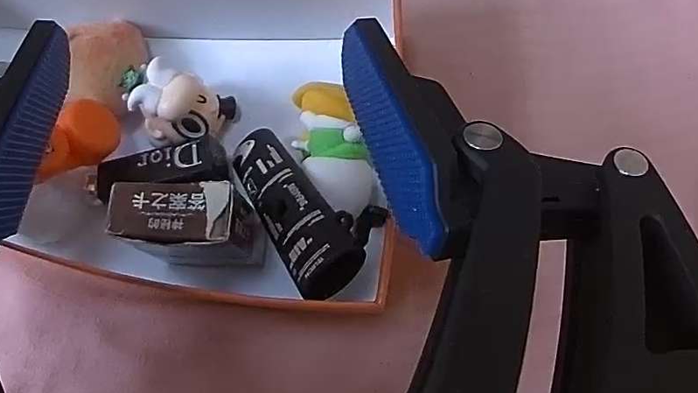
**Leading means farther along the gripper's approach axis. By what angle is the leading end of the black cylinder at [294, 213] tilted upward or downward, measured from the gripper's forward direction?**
down by 14 degrees

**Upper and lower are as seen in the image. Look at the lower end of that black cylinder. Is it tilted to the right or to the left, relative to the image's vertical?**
right

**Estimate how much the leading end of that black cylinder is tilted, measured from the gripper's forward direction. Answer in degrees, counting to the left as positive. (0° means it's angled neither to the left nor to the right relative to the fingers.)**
11

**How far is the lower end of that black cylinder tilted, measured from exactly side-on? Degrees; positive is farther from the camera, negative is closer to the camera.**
-52

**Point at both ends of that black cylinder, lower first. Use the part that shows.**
[344, 289] and [245, 136]

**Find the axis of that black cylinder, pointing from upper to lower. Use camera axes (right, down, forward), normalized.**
(0.43, 0.52, -0.74)

